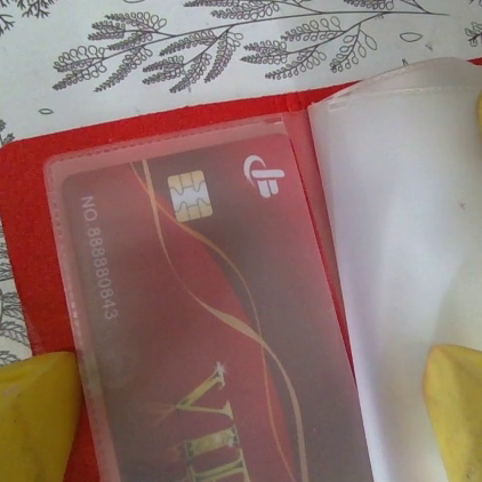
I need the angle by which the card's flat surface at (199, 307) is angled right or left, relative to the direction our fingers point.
9° right
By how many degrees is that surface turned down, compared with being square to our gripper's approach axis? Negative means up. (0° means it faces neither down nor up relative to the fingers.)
-37
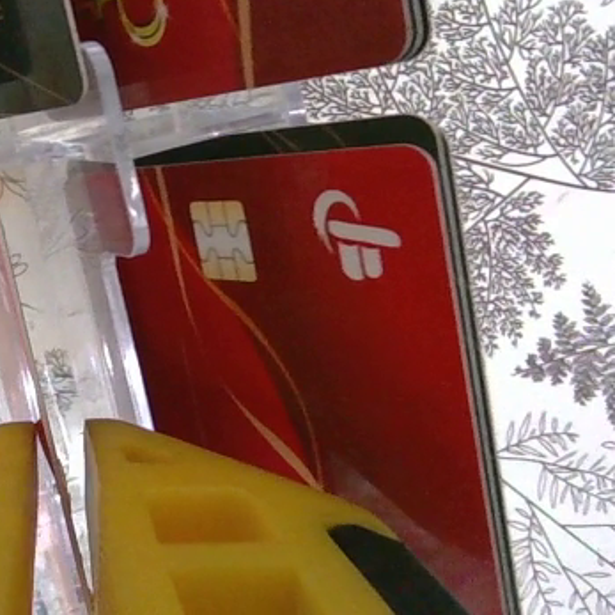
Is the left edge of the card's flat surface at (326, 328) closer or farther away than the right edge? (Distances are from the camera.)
Farther away
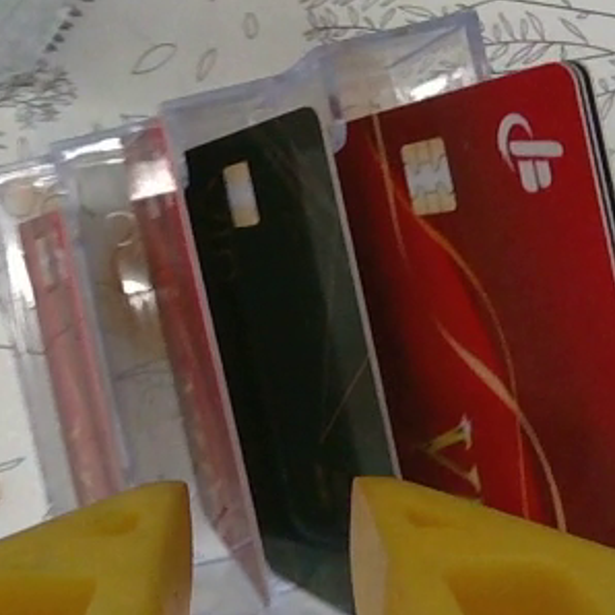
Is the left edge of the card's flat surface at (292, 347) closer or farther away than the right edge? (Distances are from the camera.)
Farther away
